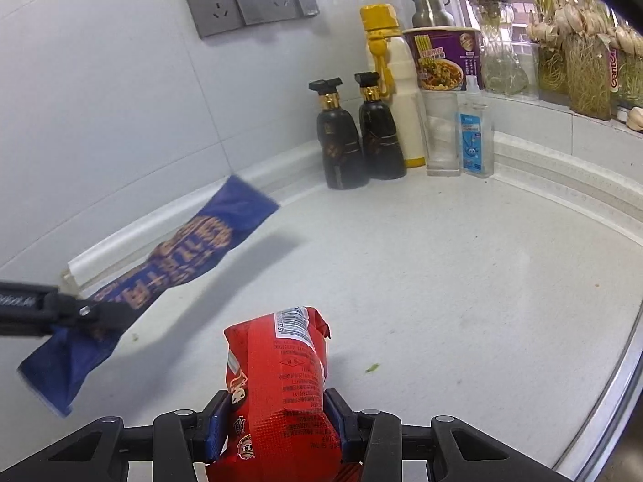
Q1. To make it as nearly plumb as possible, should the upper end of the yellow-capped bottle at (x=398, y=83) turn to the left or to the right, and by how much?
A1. turn it 6 degrees right

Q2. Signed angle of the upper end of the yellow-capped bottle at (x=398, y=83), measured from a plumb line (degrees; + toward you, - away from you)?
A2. -2

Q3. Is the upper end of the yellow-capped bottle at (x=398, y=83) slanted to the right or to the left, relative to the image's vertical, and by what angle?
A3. 18 degrees left

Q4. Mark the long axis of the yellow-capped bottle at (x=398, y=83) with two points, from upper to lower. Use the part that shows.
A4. (x=368, y=5) and (x=420, y=166)

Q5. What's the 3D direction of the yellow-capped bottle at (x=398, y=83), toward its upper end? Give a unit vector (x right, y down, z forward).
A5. [-0.30, -0.86, -0.42]

